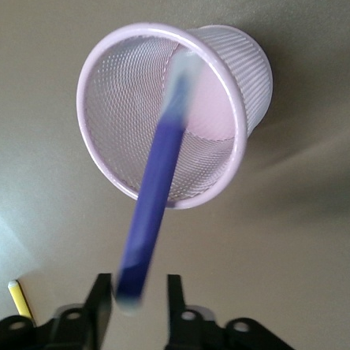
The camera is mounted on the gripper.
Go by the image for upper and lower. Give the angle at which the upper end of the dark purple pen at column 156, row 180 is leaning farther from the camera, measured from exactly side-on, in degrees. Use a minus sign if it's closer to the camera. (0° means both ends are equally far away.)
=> 13
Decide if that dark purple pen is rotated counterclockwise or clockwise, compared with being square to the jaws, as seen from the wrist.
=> Clockwise.
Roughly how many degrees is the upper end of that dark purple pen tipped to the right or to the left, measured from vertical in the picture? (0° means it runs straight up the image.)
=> 15 degrees to the right.
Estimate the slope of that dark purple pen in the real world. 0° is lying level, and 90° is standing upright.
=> 42 degrees.
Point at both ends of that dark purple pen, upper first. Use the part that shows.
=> column 189, row 53 and column 123, row 309
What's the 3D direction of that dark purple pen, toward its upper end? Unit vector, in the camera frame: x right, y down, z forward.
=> x=0.23, y=-0.95, z=0.23
